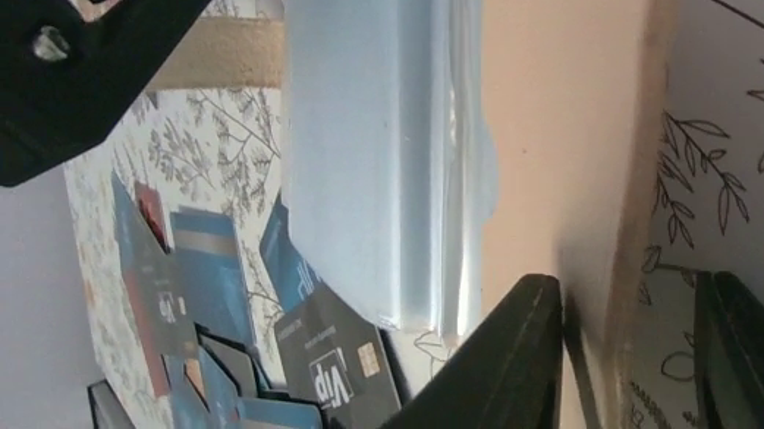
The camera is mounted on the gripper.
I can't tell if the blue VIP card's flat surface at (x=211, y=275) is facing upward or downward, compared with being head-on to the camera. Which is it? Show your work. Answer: Normal (right, down, forward): (-0.85, 0.24, -0.46)
Result: downward
